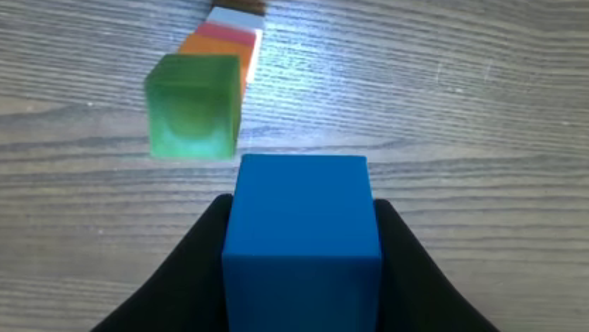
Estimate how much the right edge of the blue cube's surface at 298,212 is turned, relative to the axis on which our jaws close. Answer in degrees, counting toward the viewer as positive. -3
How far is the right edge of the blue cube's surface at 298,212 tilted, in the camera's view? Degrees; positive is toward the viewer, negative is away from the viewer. -1
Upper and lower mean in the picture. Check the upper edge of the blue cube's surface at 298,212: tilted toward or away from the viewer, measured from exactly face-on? Away from the viewer
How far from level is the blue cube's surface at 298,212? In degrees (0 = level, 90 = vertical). 78 degrees
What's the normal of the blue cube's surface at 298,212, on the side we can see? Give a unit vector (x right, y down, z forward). (0.01, -0.73, -0.68)
